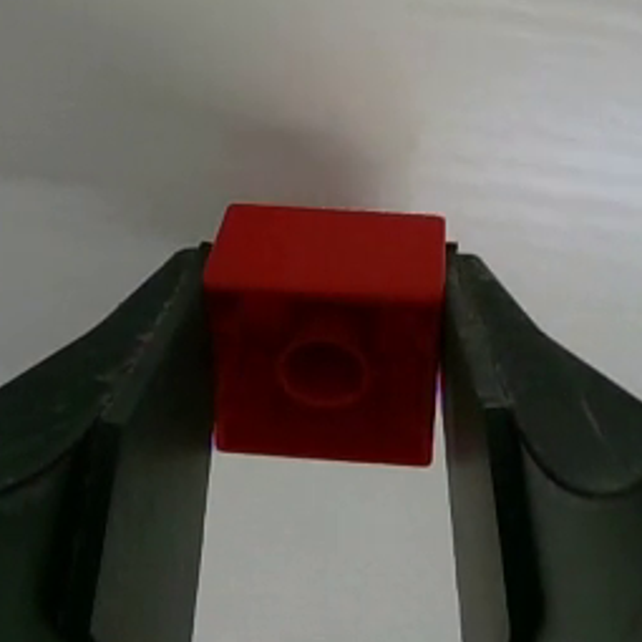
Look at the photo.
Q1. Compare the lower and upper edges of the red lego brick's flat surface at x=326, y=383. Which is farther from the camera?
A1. The lower edge

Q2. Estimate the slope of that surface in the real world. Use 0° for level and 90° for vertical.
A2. 11 deg

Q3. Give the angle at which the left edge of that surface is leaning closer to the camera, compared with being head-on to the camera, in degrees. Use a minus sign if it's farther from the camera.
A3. -8

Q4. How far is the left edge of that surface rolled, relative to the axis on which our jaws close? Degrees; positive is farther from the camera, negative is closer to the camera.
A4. 4

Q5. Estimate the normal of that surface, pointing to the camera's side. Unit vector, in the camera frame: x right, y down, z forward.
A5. (-0.11, 0.62, -0.78)

